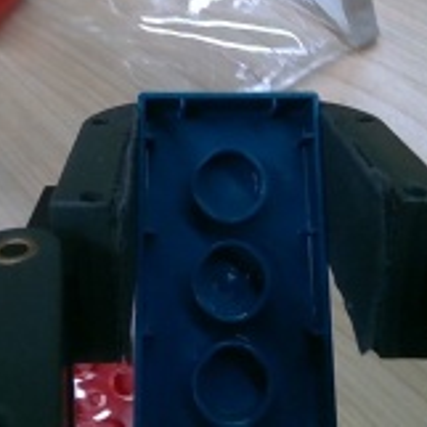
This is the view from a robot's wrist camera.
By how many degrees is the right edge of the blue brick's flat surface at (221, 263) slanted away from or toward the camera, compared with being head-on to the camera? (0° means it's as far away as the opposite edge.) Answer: 3° away
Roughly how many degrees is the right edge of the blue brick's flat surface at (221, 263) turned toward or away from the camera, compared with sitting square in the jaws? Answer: 1° toward
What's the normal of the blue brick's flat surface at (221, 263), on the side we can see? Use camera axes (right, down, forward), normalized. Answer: (0.04, -0.17, -0.99)
